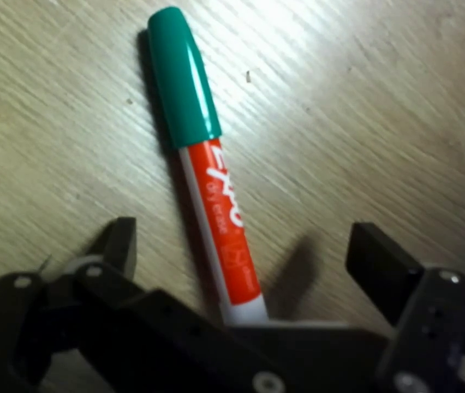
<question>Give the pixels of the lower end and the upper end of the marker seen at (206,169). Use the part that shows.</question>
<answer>(247,325) and (165,8)</answer>
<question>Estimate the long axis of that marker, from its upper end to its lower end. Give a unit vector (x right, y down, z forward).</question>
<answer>(0.24, 0.96, 0.11)</answer>
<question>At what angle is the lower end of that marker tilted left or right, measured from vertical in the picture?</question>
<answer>right by 15 degrees</answer>
